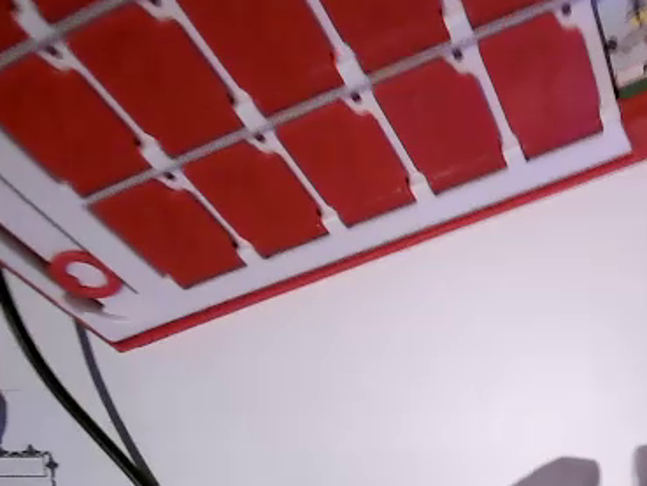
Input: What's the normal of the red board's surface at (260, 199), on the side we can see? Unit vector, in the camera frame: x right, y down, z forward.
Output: [-0.10, 0.60, -0.80]
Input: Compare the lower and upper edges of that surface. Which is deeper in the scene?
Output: The lower edge
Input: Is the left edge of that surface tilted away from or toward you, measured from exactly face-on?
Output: Away from me
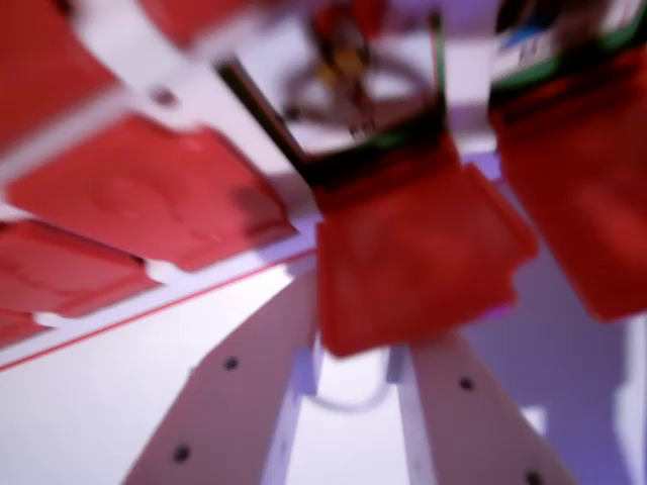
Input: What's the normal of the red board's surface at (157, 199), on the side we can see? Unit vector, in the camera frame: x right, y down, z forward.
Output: [0.24, 0.86, -0.44]
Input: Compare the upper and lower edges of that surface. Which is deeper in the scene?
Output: The lower edge
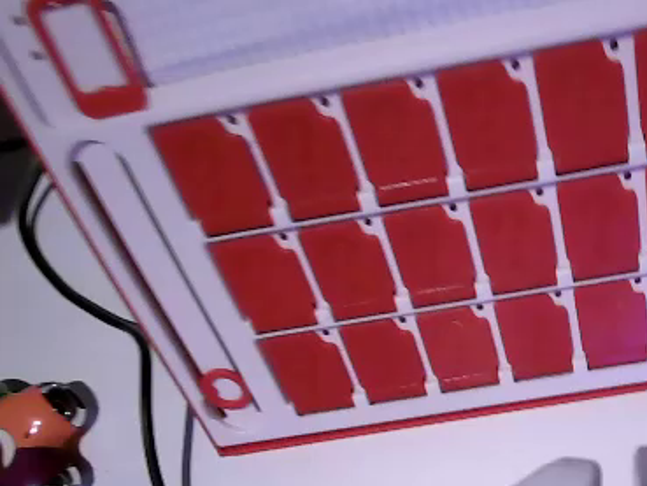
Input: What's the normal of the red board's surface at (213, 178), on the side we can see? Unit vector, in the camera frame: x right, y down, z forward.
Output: [-0.27, 0.35, -0.90]
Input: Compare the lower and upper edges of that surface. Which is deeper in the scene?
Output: The lower edge
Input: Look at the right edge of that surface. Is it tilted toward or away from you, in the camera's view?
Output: Toward me
